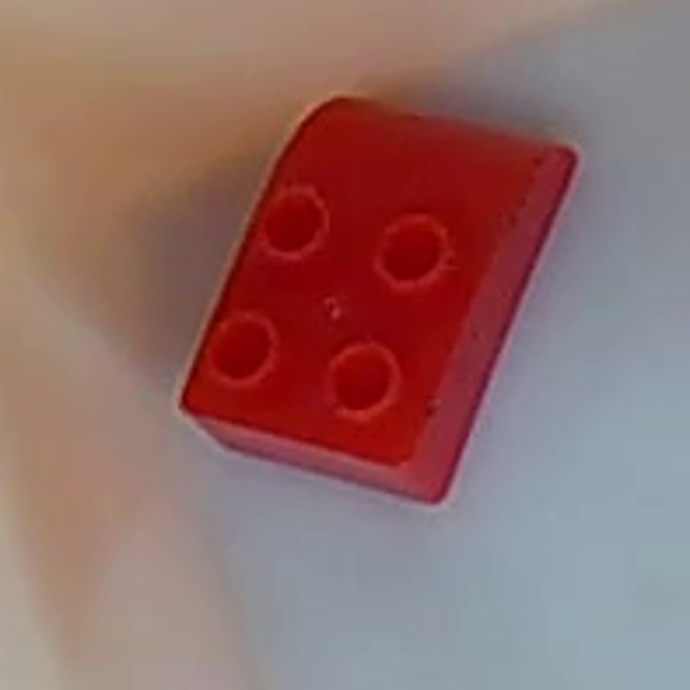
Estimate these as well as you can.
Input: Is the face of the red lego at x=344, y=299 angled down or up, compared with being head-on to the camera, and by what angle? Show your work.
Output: Normal (right, down, forward): [-0.22, -0.26, -0.94]
Result: Up by 16 degrees.
